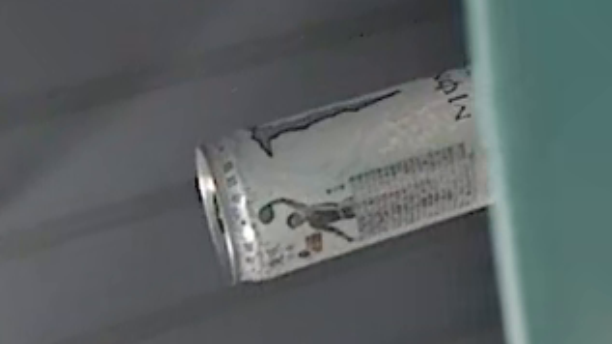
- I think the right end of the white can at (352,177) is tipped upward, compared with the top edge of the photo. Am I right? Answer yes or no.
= Yes
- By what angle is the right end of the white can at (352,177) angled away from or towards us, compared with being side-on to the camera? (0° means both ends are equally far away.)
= Away by 14 degrees
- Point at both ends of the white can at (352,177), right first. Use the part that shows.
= (490,133) and (207,223)
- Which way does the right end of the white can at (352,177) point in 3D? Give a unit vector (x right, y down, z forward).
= (0.94, -0.27, 0.20)
